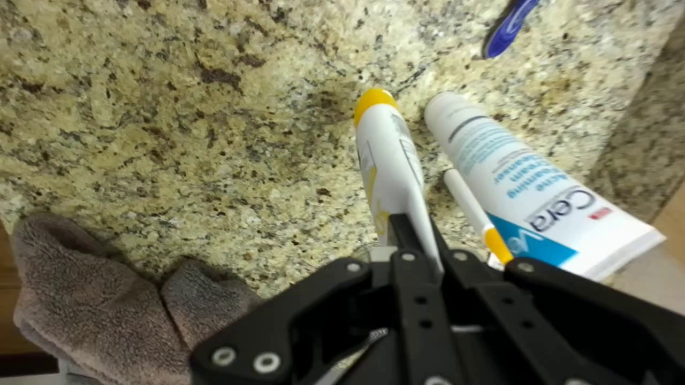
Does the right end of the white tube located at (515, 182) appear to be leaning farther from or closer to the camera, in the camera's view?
closer
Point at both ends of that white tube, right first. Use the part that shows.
(615, 278) and (431, 100)
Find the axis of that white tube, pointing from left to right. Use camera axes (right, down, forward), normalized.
(0.23, 0.58, -0.78)
